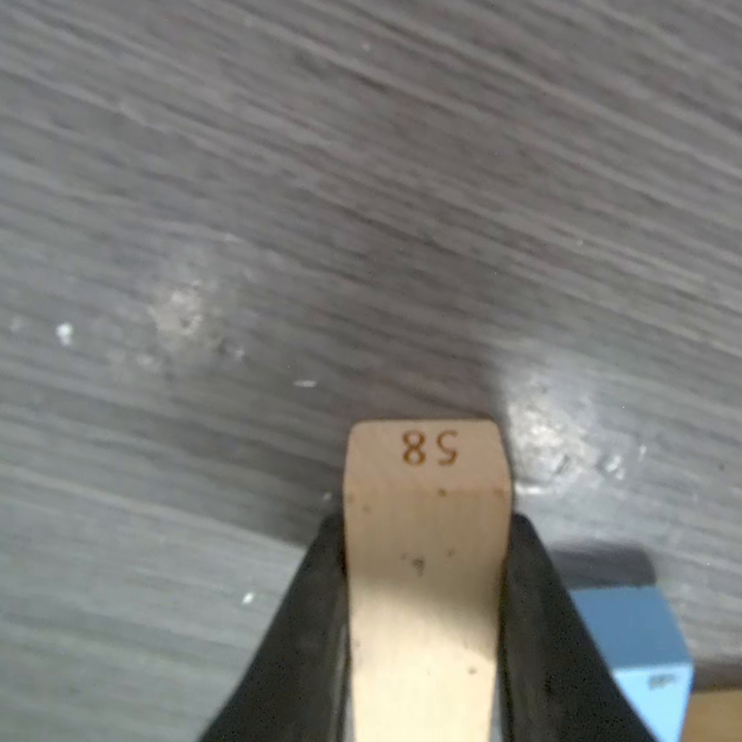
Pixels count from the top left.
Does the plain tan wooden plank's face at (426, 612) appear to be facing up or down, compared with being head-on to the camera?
down
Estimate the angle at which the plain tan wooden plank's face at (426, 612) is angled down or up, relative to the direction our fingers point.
up by 7 degrees
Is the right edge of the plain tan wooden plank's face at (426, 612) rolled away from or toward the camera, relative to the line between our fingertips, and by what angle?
away from the camera by 1 degree
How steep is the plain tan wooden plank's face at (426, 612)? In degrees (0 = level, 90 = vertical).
1 degree
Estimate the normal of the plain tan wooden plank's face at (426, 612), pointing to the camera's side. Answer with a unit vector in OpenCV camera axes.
(-0.05, 0.52, -0.85)
